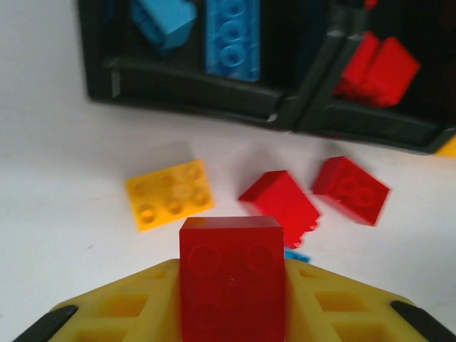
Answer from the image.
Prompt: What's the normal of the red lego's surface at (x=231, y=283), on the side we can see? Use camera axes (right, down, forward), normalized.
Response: (0.05, 0.02, -1.00)

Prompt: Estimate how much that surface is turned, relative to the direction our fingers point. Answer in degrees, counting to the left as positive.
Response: -4

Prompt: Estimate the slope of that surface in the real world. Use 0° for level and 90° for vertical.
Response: 13 deg

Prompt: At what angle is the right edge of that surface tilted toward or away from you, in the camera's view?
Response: away from me by 4 deg

